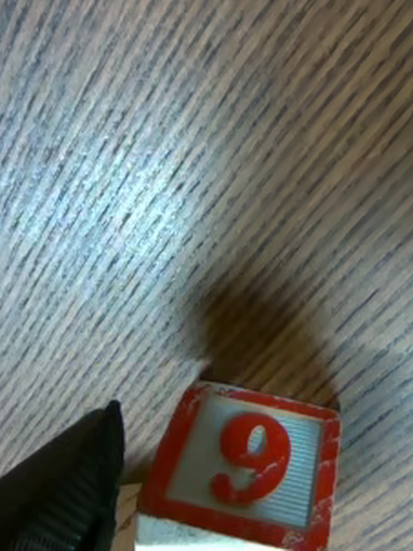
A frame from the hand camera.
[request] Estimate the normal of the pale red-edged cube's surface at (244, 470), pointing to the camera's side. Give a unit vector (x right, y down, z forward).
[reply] x=0.06, y=-0.79, z=-0.61
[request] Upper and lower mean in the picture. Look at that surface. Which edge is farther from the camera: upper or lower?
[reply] the upper edge
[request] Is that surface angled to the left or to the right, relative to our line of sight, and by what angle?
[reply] to the right by 6°
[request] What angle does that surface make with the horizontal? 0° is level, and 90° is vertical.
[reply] 87°
